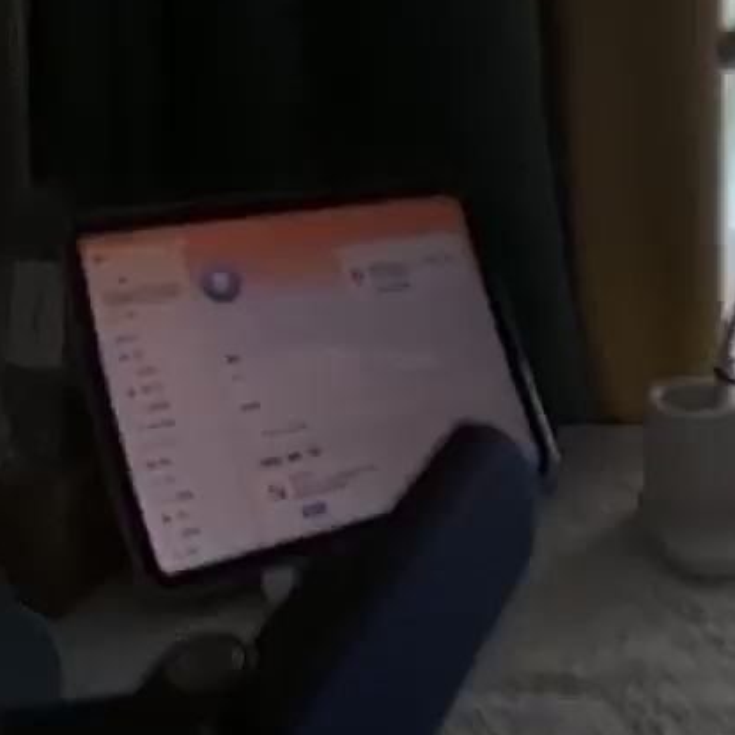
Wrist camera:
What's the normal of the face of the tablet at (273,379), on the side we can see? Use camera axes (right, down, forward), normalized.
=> (0.38, -0.20, -0.90)
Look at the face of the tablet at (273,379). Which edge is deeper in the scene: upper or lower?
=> Upper
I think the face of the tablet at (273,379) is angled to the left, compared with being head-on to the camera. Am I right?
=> No
